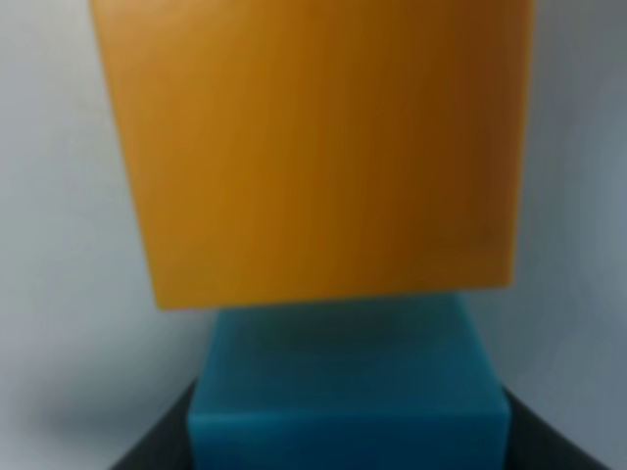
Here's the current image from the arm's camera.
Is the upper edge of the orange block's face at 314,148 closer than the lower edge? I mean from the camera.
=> yes
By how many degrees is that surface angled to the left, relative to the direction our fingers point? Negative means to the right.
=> -2
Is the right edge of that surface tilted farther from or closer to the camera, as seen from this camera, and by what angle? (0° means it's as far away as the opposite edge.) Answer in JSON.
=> {"direction": "farther", "degrees": 2}
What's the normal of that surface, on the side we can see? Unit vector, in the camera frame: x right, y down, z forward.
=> [0.03, 0.37, -0.93]
